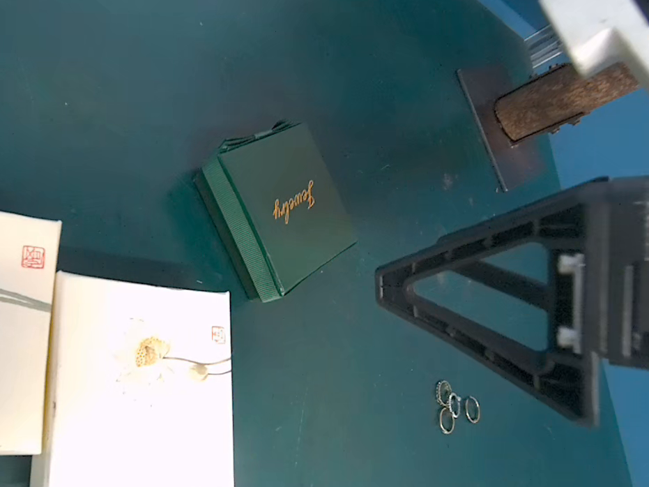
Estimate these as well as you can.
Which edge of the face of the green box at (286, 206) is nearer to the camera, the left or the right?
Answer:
Left
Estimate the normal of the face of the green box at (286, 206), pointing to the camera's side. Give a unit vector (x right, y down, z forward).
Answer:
x=0.70, y=-0.22, z=-0.68
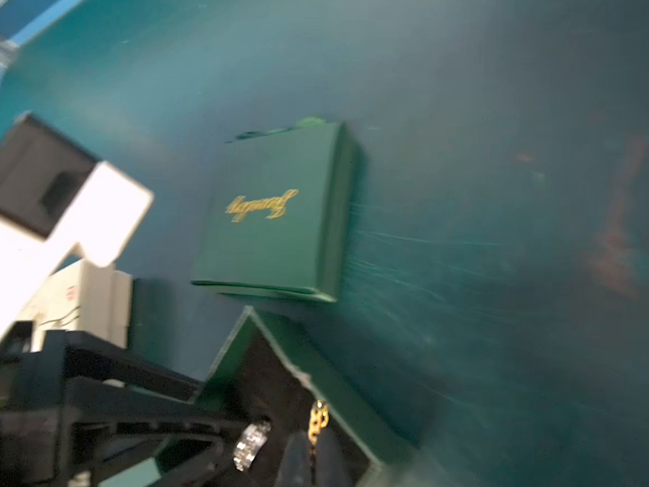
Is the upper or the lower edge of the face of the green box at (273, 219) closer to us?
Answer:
Lower
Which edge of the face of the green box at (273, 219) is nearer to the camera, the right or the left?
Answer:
Right
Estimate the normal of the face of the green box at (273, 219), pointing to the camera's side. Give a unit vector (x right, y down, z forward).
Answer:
x=-0.45, y=-0.34, z=-0.83
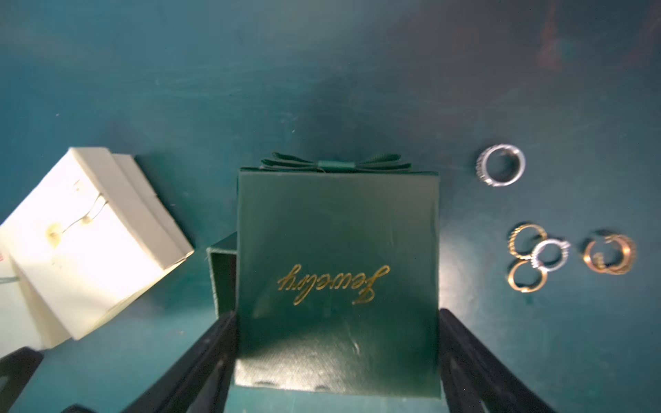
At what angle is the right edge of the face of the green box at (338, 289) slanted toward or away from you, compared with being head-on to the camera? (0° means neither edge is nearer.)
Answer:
0 degrees
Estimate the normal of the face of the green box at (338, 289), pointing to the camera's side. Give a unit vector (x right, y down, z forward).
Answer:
x=-0.03, y=0.04, z=-1.00
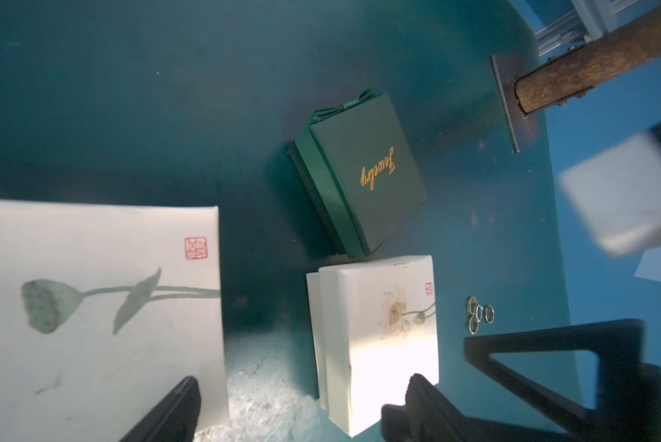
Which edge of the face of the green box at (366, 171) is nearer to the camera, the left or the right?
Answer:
Left
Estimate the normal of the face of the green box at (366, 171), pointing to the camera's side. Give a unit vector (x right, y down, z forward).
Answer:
x=0.60, y=-0.12, z=-0.79
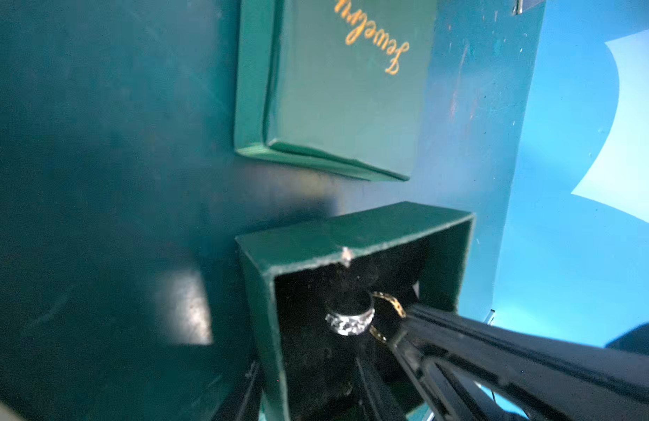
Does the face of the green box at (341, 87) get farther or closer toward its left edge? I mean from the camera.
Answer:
Closer
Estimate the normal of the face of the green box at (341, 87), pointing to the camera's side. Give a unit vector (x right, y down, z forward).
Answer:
x=0.70, y=0.11, z=-0.71
